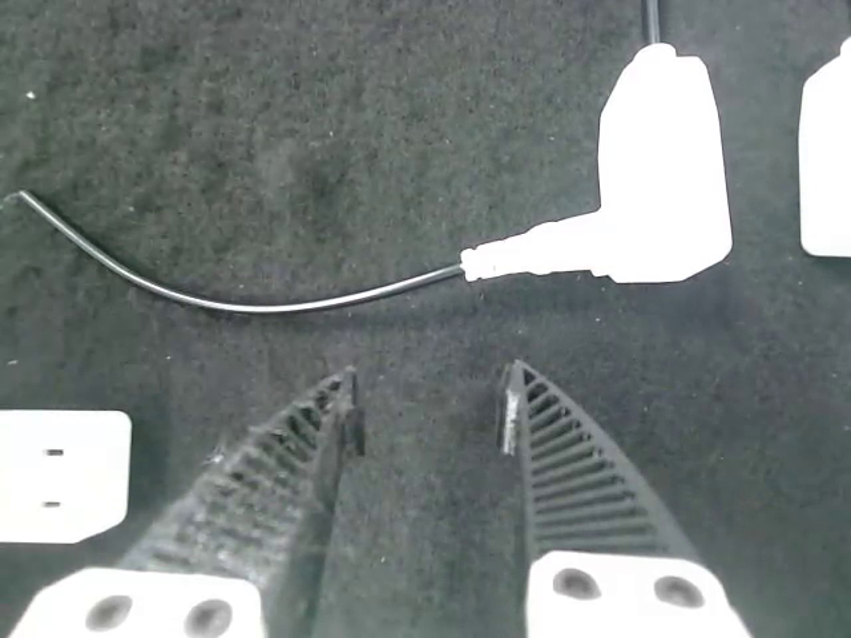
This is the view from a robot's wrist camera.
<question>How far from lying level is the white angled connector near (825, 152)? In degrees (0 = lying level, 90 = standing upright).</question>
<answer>3 degrees.</answer>
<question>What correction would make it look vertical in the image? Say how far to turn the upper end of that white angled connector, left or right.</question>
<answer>Turn it left by 2 degrees.</answer>
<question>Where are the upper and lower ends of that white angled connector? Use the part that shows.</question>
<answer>(828, 42) and (821, 256)</answer>
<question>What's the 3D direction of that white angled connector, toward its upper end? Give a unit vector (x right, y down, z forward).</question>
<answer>x=0.09, y=-0.99, z=0.05</answer>
